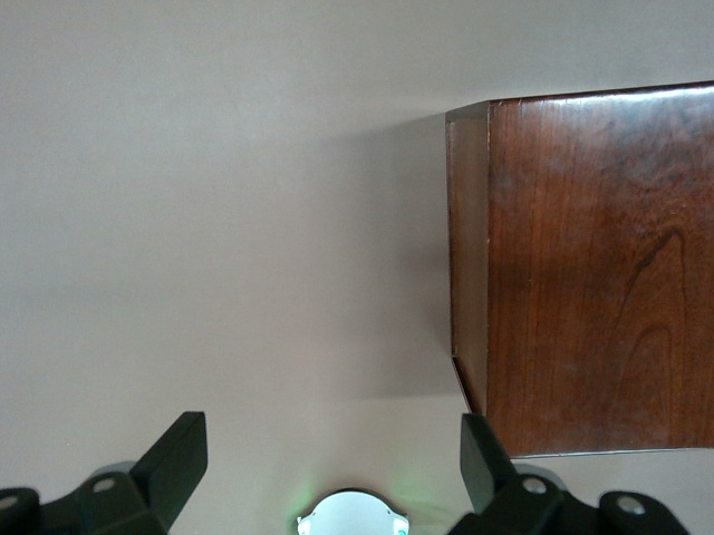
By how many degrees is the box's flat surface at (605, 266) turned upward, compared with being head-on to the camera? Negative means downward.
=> -19
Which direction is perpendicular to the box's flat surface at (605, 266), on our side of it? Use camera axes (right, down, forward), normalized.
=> (-0.04, 0.29, -0.96)
